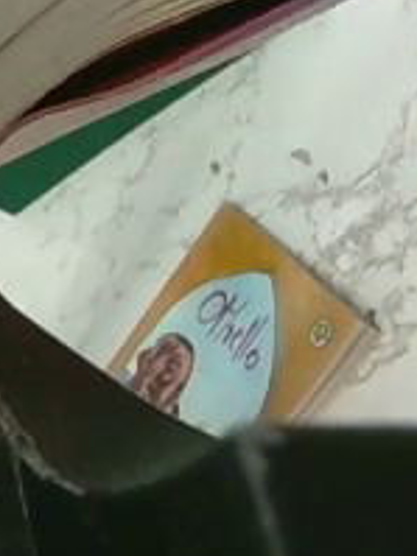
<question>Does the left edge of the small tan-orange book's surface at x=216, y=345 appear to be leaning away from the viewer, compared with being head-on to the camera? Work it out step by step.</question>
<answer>Normal (right, down, forward): [-0.72, -0.33, -0.61]
Result: yes</answer>
